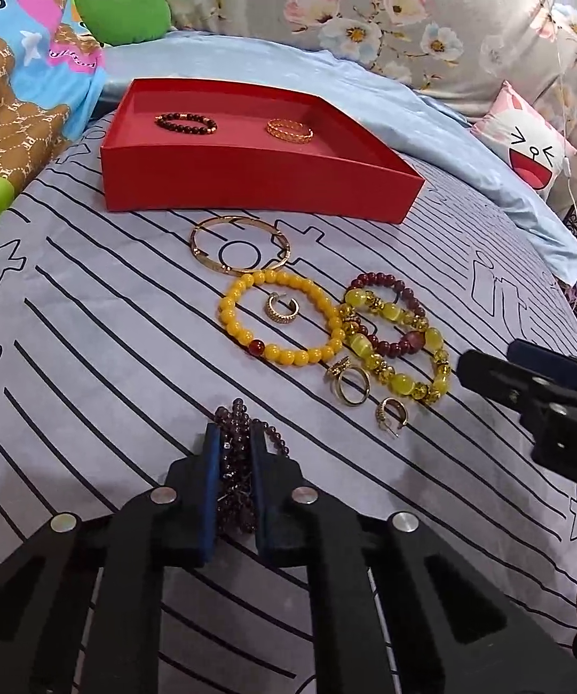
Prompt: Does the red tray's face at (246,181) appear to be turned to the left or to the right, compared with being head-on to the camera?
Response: To the right

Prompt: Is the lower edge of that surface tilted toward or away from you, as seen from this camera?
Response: Away from me

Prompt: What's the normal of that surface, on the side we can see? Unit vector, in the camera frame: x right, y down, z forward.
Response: (0.25, 0.86, -0.45)

